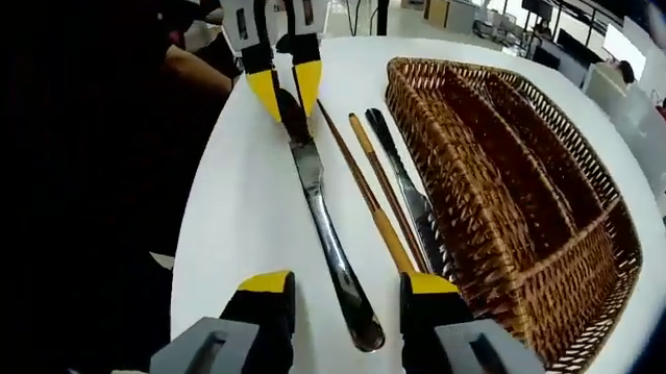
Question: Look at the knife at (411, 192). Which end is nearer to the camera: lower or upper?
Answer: the lower end

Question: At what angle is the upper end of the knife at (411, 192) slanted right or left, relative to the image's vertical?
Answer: left by 24 degrees

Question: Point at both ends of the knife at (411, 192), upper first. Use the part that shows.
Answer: (370, 109) and (445, 278)

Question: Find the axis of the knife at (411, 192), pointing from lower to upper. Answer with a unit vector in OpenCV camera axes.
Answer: (-0.17, -0.79, 0.58)

